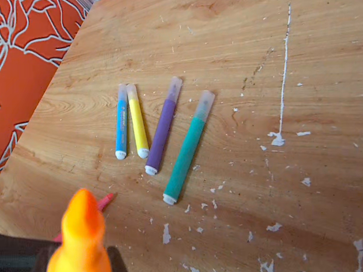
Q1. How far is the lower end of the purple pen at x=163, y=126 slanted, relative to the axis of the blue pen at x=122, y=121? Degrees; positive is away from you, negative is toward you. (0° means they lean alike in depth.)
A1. 12

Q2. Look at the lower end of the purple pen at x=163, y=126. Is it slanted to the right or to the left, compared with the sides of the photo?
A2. left

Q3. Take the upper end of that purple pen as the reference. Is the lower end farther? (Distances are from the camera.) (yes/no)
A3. no

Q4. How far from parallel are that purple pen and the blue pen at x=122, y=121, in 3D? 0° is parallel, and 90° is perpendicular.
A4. 21 degrees

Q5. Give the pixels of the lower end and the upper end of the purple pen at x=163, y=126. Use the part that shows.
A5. x=150, y=174 and x=177, y=77

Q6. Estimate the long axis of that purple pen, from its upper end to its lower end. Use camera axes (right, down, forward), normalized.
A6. x=-0.24, y=0.87, z=-0.44

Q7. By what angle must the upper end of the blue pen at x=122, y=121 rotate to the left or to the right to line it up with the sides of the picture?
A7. turn it 2 degrees left

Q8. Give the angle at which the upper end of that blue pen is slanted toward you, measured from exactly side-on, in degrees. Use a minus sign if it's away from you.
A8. -40

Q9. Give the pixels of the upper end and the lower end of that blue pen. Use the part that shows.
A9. x=123, y=84 and x=121, y=159

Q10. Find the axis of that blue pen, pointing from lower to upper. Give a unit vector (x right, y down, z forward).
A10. x=-0.09, y=-0.80, z=0.59

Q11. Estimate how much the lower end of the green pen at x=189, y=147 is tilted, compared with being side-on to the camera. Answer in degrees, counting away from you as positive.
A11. -20

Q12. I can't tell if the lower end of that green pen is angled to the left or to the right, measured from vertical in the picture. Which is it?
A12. left

